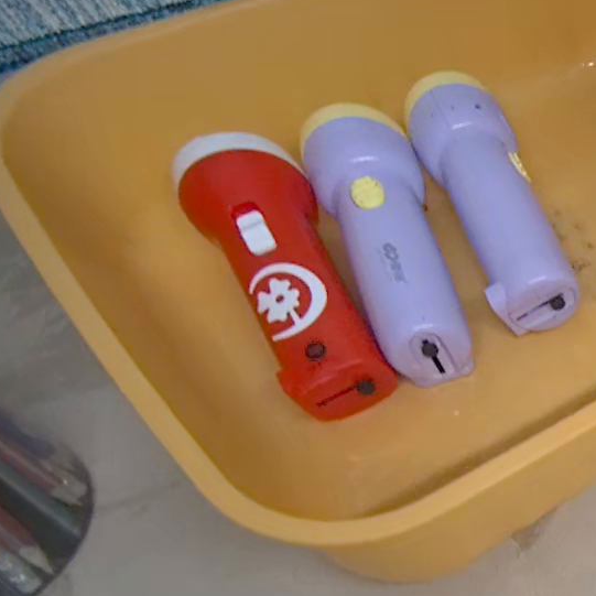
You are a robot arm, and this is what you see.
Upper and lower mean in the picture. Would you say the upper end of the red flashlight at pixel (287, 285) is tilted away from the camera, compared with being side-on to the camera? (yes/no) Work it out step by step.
Ends: upper (208, 134); lower (354, 414)
Axis, lower to upper (right, down, forward): x=-0.29, y=-0.73, z=0.61
Result: Yes
